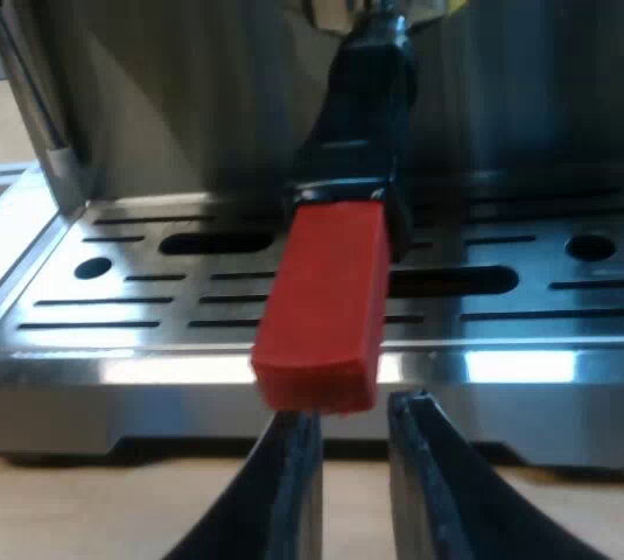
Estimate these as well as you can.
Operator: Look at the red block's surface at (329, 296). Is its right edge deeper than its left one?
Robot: nope
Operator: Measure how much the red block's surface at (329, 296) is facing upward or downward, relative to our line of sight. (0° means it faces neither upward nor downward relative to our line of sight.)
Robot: up by 47°
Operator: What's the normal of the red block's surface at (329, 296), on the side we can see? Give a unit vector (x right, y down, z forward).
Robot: [-0.20, -0.74, -0.65]
